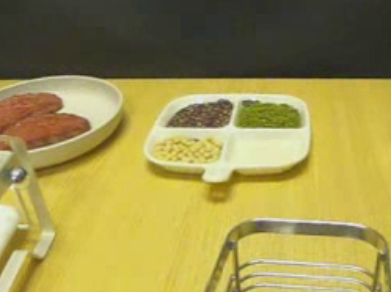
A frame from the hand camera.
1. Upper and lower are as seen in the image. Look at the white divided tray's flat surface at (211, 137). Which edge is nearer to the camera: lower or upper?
the lower edge
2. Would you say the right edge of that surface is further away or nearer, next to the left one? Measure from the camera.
nearer
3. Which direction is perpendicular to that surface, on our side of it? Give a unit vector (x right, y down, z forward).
x=-0.09, y=-0.85, z=-0.51
